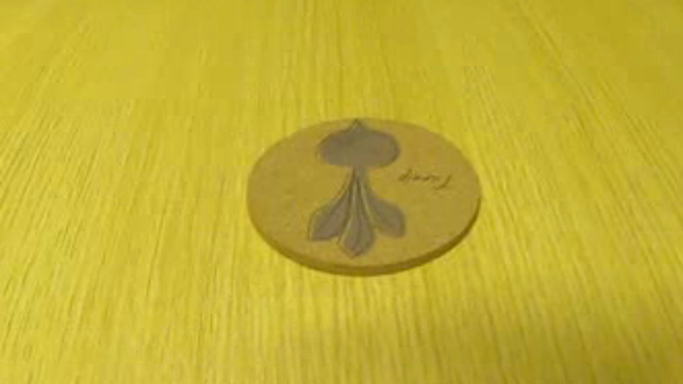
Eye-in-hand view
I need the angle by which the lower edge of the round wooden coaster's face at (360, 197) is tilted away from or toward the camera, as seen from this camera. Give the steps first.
Normal (right, down, forward): (-0.05, -0.71, -0.70)
Result: 45° toward the camera.
